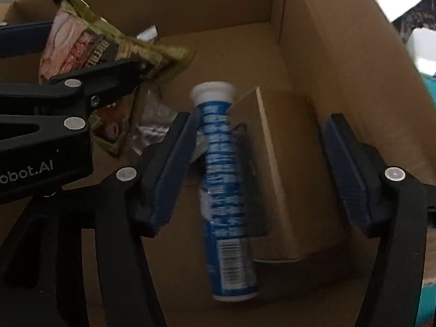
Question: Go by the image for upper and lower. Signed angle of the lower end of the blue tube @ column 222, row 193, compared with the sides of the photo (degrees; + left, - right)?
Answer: -5

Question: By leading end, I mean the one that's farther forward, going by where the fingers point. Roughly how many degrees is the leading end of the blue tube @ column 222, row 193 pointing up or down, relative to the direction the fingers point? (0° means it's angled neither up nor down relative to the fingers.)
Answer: Up by 40 deg.

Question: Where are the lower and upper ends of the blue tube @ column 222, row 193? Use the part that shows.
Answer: column 236, row 301 and column 215, row 81

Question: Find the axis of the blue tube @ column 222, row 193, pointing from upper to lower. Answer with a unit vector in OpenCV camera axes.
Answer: x=0.06, y=0.98, z=-0.20

